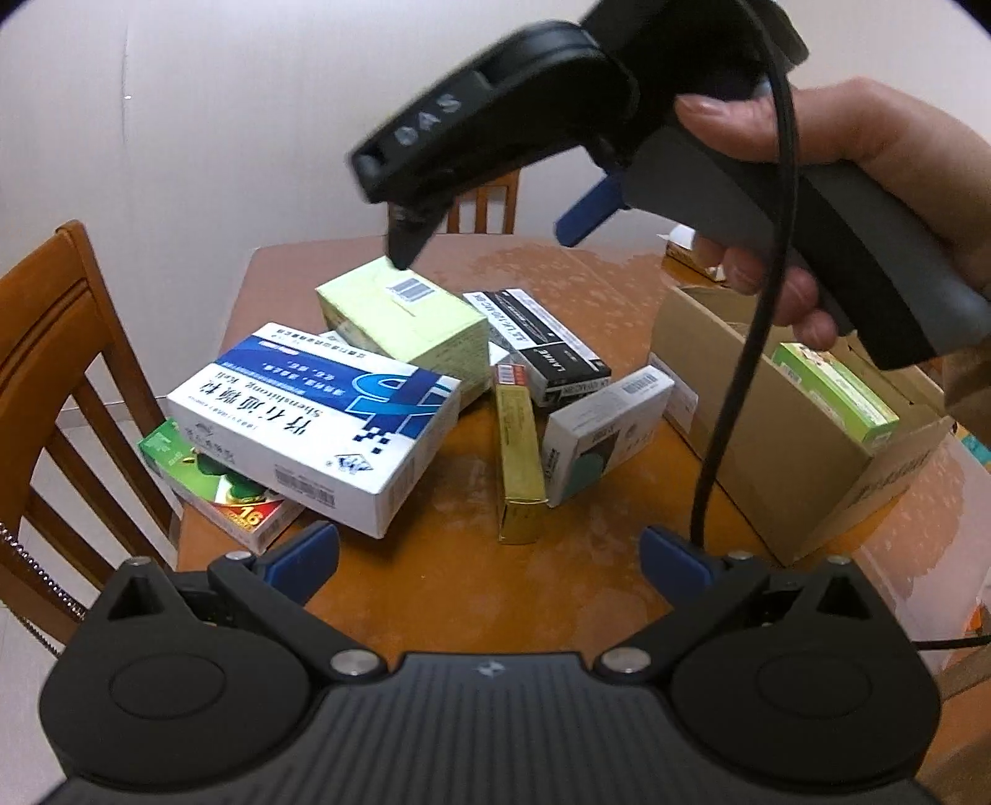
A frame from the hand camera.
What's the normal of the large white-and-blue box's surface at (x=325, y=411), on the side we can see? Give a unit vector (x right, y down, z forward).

x=0.16, y=-0.79, z=-0.59

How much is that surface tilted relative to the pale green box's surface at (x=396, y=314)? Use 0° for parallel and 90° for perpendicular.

14 degrees

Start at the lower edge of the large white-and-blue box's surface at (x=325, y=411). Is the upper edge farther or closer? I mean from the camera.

Farther

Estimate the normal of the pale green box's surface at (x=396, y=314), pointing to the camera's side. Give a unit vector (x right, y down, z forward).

x=-0.03, y=-0.69, z=-0.72

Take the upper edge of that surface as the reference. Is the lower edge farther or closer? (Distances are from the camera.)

Closer

